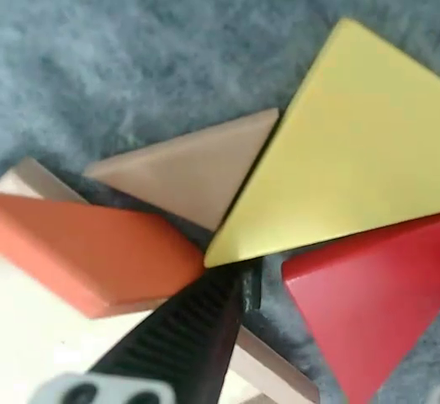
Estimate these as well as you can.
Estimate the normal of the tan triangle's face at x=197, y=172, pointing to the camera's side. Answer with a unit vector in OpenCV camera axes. (-0.08, 0.51, -0.86)
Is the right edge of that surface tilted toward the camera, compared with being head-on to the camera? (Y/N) Y
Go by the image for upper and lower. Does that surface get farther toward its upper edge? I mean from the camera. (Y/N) N
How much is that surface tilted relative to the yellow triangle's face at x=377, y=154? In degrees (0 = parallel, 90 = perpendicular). 1 deg
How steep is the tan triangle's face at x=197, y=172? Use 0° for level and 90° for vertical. 3 deg
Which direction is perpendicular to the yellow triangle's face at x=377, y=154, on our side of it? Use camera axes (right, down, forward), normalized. (-0.09, 0.50, -0.86)
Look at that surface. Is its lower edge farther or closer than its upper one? farther
